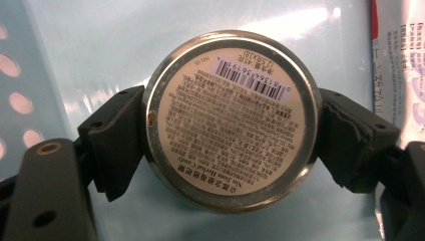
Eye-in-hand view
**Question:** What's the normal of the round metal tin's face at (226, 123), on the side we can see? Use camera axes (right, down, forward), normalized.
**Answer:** [-0.02, 0.07, -1.00]

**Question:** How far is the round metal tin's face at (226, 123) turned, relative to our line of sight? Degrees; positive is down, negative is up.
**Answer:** 4

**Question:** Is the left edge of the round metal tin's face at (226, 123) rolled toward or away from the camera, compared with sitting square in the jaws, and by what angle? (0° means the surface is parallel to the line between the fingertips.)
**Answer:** 1 deg away from the camera.

